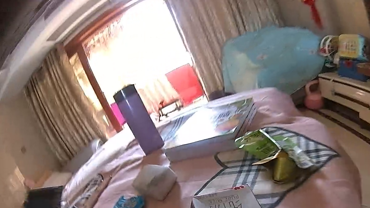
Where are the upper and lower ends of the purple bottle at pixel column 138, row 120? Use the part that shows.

column 122, row 88 and column 155, row 151

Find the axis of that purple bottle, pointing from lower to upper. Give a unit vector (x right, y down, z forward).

x=-0.42, y=-0.90, z=-0.11

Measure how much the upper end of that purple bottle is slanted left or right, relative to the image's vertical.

28° left.

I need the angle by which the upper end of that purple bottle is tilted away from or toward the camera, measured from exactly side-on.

4° toward.

